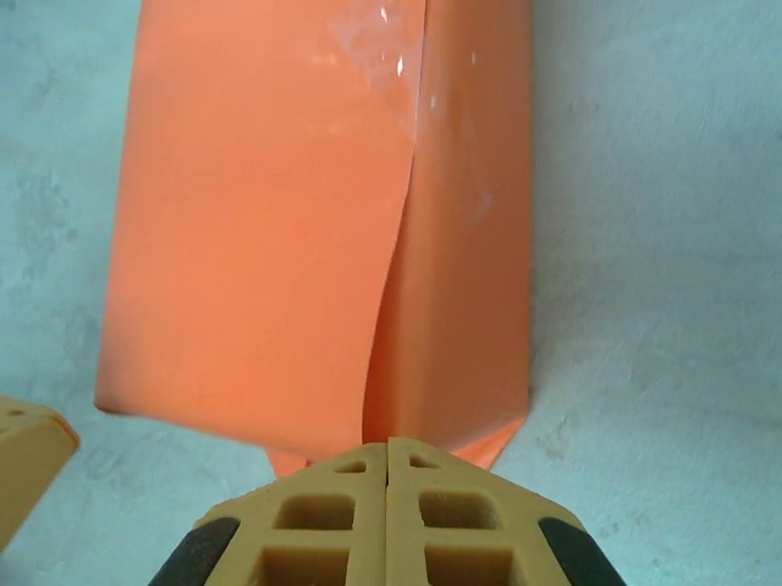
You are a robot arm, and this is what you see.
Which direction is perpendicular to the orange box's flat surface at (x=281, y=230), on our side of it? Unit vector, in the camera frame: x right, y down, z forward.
x=-0.55, y=-0.10, z=-0.83
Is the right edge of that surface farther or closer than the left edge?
closer
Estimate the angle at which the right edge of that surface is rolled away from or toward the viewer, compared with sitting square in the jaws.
toward by 33°
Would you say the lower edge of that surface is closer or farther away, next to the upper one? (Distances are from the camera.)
closer
